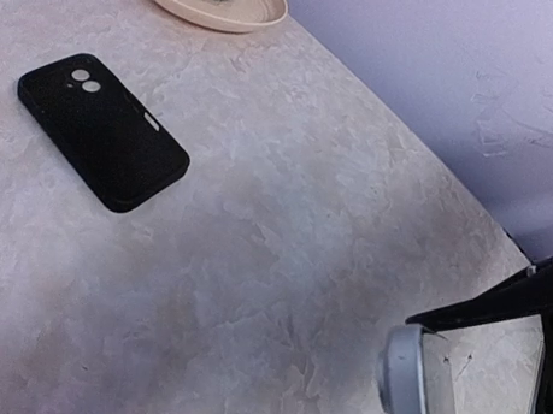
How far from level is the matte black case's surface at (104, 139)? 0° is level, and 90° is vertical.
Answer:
1 degree
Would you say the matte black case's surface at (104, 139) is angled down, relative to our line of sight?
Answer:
no
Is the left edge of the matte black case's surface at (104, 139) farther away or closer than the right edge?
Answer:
closer
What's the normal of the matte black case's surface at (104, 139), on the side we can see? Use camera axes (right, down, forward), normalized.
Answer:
[0.42, -0.57, -0.70]
